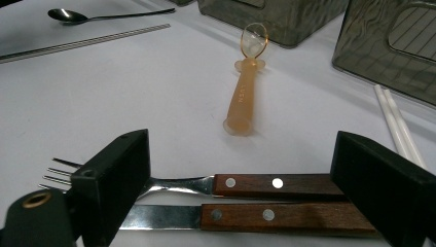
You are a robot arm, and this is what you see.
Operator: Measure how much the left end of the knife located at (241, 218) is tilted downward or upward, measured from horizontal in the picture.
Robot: 0°.
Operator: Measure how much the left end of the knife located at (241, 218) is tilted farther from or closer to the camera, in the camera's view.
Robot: Farther from the camera by 5°.
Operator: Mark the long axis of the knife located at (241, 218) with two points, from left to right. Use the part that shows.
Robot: (122, 218) and (373, 217)
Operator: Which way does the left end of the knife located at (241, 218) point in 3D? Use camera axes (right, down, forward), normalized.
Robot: [-0.99, 0.07, 0.16]
